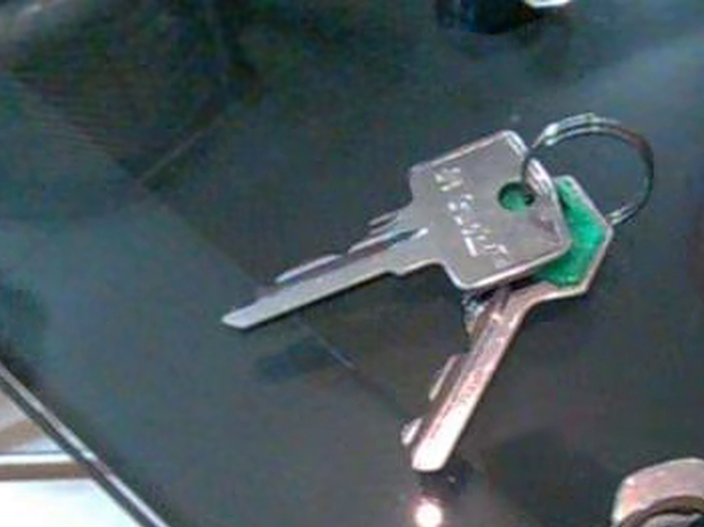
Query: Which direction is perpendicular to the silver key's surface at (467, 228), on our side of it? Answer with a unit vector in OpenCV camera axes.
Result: (-0.29, -0.52, -0.80)
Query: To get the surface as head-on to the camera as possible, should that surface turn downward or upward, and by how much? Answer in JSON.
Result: {"turn": "down", "degrees": 35}
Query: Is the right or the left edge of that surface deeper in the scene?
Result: Left.
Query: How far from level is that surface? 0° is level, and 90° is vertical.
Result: 4°.
